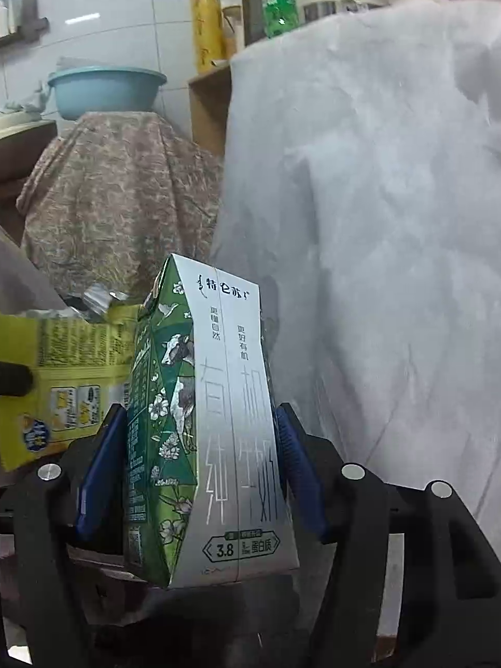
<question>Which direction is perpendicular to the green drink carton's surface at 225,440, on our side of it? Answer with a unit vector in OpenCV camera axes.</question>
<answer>[0.55, -0.50, -0.67]</answer>
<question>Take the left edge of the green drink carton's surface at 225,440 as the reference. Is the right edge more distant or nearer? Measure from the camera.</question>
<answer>more distant</answer>
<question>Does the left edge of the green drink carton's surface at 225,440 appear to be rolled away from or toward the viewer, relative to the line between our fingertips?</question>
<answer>toward the viewer</answer>
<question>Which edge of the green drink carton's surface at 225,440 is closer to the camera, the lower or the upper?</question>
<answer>the lower edge</answer>
